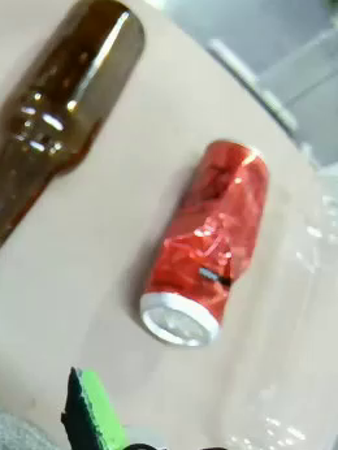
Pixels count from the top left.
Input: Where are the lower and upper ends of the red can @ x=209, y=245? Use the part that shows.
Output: x=165, y=342 and x=244, y=144
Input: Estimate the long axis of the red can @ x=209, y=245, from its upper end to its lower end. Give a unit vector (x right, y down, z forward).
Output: [-0.37, 0.78, -0.51]
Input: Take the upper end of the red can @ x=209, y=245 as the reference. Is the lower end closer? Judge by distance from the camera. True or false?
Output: true
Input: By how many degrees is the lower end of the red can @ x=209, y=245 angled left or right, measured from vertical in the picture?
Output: 22 deg left
